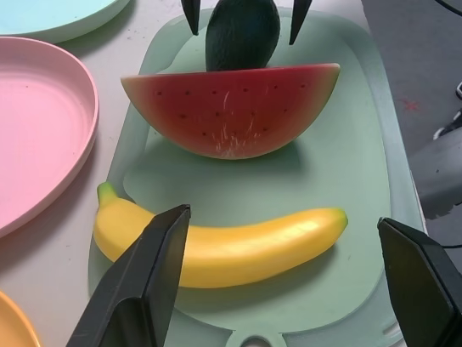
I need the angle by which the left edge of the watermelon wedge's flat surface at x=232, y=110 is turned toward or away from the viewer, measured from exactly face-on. 1° away
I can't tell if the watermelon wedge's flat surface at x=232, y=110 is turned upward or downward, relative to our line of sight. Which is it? down
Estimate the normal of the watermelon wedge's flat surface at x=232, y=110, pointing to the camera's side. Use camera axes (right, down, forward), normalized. (-0.02, 0.57, -0.82)
